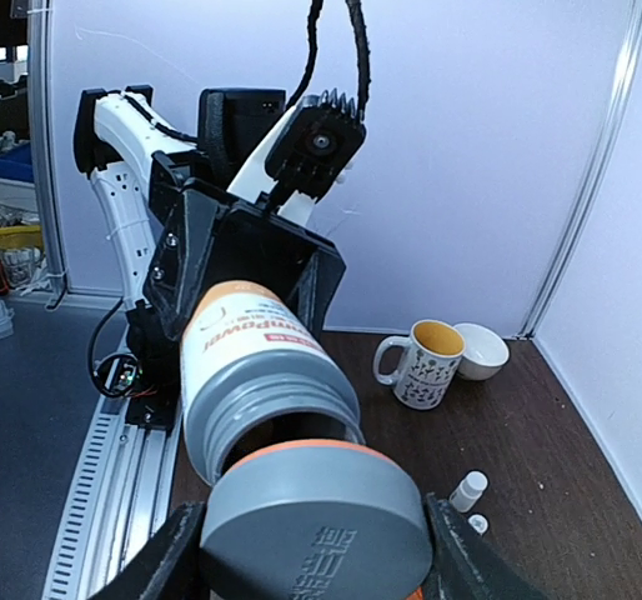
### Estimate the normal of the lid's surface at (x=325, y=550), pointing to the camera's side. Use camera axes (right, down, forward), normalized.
x=0.03, y=0.25, z=-0.97

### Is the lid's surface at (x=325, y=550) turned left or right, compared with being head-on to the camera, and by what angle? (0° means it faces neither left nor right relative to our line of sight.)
right by 3 degrees

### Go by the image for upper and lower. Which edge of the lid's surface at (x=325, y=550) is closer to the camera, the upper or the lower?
the upper edge

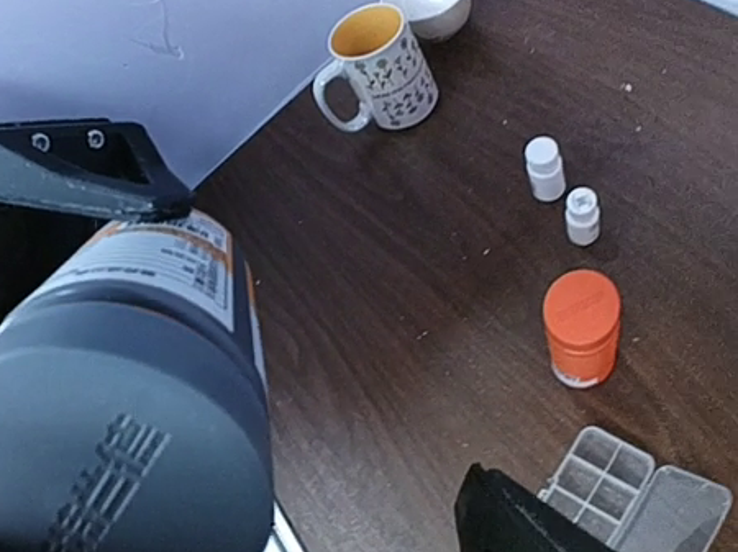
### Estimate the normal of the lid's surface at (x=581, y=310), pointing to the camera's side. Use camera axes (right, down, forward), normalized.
x=-0.35, y=-0.45, z=-0.82

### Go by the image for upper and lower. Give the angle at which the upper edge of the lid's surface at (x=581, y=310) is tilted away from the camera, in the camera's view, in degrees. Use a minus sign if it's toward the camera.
23

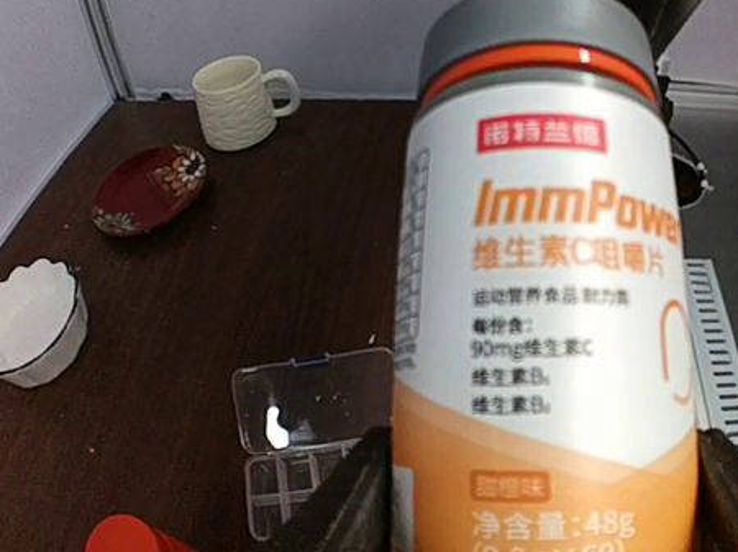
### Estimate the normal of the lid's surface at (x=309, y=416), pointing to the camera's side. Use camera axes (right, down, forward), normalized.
x=-0.10, y=-0.55, z=-0.83

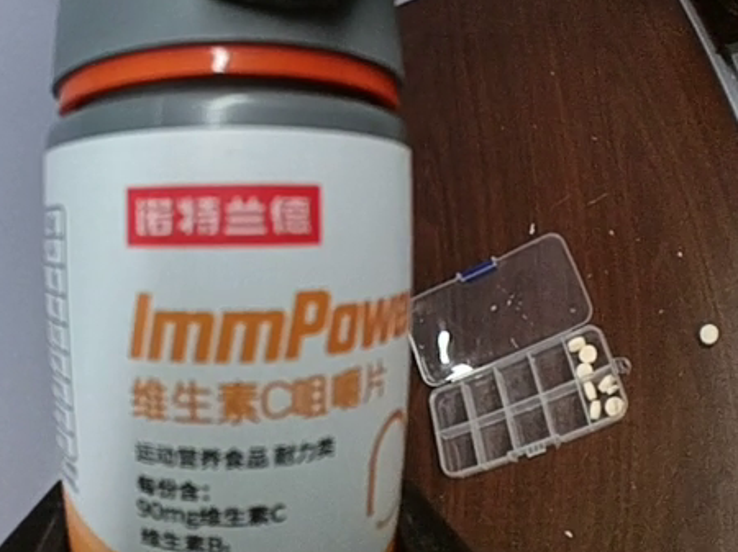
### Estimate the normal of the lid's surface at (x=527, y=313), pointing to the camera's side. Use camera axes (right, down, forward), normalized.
x=-0.46, y=-0.45, z=-0.77

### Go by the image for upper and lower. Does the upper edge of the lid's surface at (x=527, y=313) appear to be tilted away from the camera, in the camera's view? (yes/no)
yes

